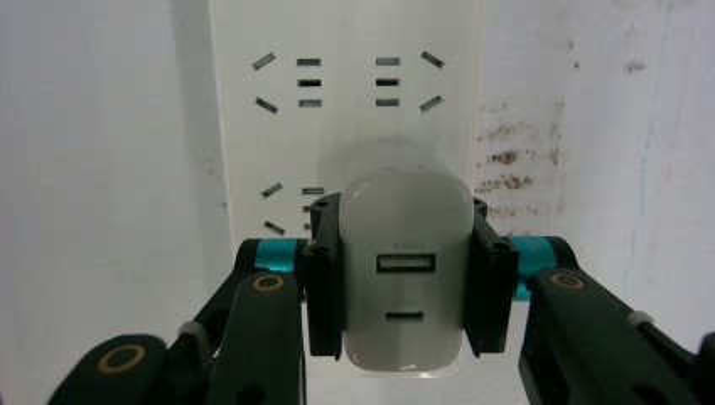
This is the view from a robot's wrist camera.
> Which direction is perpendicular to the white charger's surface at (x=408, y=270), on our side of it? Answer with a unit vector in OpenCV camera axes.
(0.01, 0.25, -0.97)
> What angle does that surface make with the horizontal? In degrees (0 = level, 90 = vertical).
1°.
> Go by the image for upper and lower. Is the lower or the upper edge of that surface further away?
Lower.
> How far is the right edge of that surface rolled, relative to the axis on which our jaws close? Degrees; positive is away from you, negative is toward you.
0
